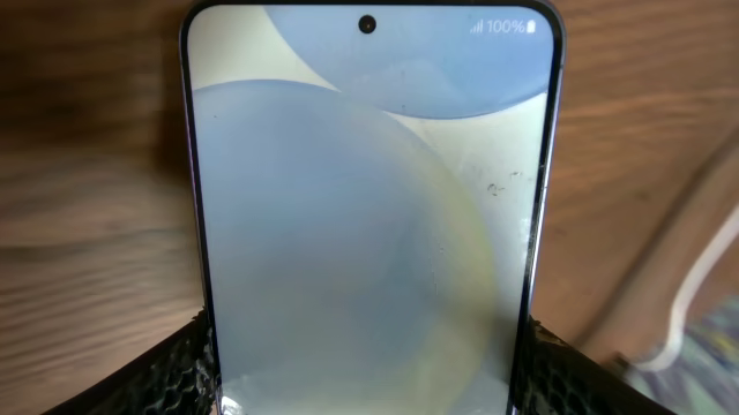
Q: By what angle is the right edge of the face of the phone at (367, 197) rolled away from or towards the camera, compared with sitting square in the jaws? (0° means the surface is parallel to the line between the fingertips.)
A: 0°
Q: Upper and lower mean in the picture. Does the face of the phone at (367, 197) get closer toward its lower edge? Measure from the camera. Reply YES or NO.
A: NO
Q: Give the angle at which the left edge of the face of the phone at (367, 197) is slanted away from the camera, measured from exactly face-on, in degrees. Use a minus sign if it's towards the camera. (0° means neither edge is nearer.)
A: 1
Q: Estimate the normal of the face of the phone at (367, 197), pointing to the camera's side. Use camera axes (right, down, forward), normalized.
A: x=-0.01, y=0.26, z=-0.97
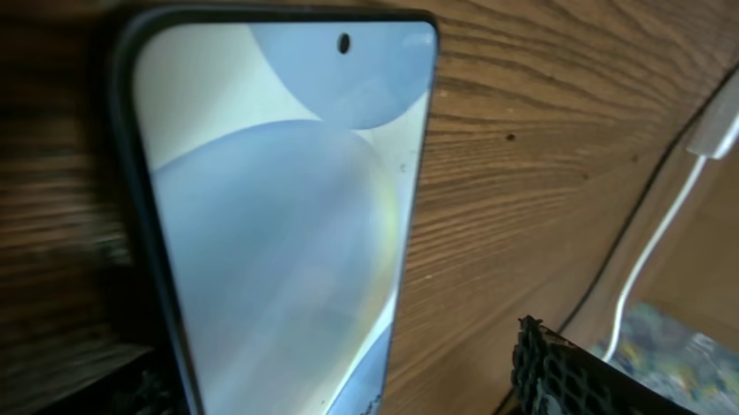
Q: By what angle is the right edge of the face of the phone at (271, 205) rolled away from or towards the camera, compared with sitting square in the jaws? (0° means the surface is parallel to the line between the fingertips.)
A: Away by 43°
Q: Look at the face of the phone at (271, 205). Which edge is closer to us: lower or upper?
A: Upper
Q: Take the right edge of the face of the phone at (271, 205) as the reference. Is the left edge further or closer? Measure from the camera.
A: Closer
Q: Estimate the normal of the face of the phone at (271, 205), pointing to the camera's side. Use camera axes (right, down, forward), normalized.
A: x=0.68, y=0.39, z=-0.63
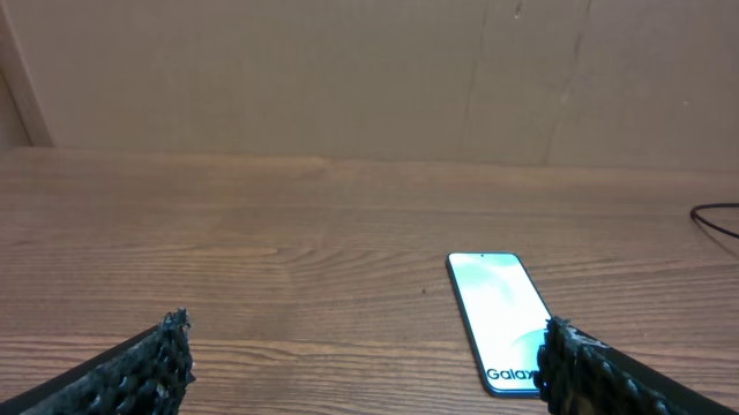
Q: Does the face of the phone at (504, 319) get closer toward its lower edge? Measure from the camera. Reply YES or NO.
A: YES
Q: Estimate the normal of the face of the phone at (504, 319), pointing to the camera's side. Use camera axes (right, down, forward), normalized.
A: x=0.04, y=-0.85, z=-0.52
